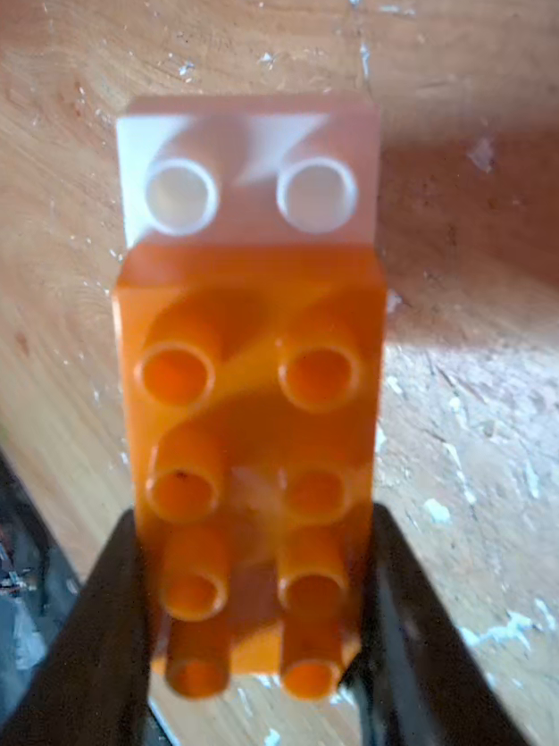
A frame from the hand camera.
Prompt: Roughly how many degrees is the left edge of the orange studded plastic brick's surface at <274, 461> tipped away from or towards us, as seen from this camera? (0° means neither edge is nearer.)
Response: 0 deg.

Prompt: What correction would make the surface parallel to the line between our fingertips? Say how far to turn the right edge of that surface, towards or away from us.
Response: Turn it 1 deg away from us.

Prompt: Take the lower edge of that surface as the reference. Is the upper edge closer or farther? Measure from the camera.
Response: Closer.

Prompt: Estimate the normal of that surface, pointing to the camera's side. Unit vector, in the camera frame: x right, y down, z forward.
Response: (0.00, 0.52, -0.85)

